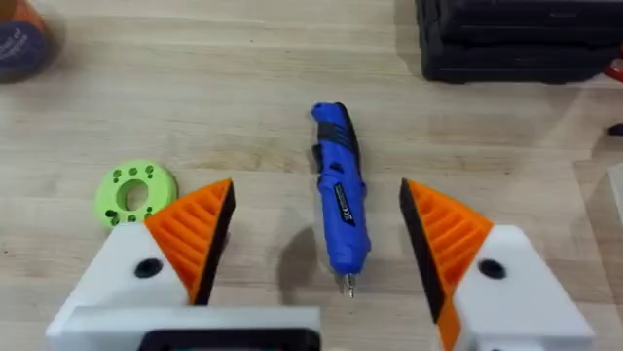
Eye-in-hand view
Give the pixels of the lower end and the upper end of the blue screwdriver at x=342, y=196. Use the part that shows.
x=351, y=296 and x=333, y=101

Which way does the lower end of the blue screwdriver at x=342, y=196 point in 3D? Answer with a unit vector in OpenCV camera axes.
(0.06, 0.94, -0.34)

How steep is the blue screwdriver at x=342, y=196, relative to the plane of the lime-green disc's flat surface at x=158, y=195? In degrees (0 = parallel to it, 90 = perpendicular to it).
3 deg

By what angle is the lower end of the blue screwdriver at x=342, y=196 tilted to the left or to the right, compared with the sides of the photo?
5 deg to the right

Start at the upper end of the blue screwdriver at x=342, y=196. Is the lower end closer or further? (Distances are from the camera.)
closer

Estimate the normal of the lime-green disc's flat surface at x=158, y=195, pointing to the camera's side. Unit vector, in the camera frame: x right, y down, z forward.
(-0.03, -0.30, -0.95)

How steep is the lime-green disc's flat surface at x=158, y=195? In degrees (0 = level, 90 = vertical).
1 deg

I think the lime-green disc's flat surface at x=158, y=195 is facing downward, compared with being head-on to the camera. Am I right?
no

